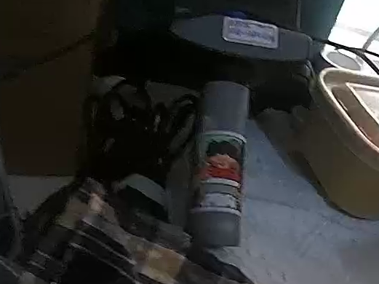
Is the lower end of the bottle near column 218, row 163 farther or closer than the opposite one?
Closer
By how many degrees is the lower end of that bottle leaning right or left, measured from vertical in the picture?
5 degrees left
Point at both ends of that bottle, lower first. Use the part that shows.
column 212, row 246 and column 227, row 81
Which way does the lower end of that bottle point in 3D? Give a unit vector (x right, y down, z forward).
[-0.10, 0.90, -0.43]
